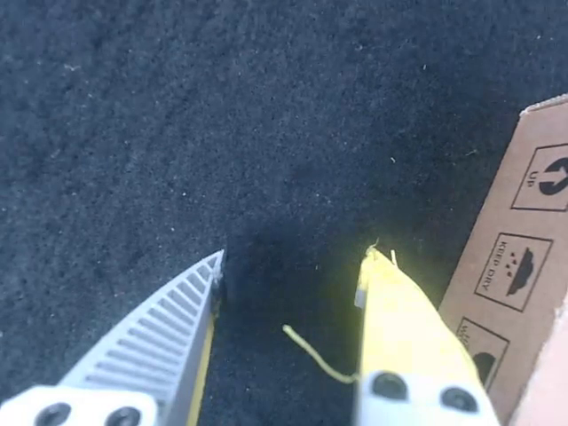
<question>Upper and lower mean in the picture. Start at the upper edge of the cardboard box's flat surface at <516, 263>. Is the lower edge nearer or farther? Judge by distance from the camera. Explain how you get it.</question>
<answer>Normal (right, down, forward): [-0.91, -0.38, -0.15]
Result: Nearer</answer>
